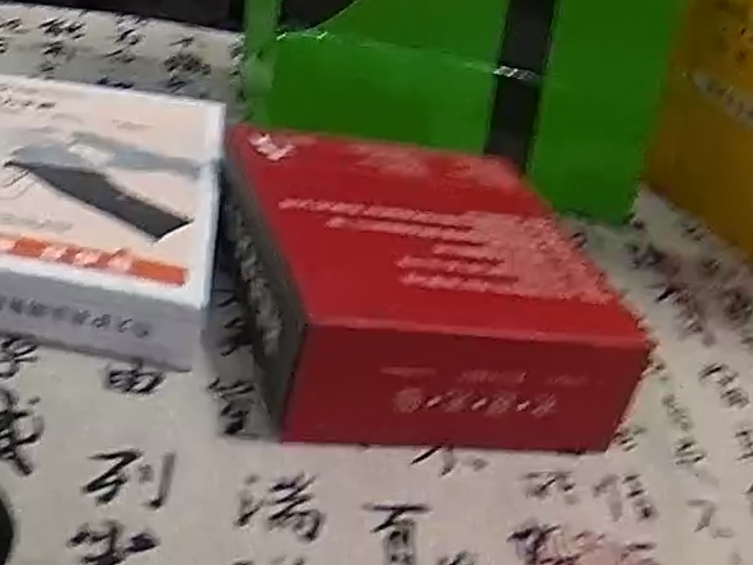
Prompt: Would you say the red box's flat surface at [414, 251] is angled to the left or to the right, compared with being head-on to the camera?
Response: Right

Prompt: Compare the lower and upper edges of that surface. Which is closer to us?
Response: Lower

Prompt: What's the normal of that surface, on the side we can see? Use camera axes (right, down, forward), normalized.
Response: [0.26, -0.83, -0.49]

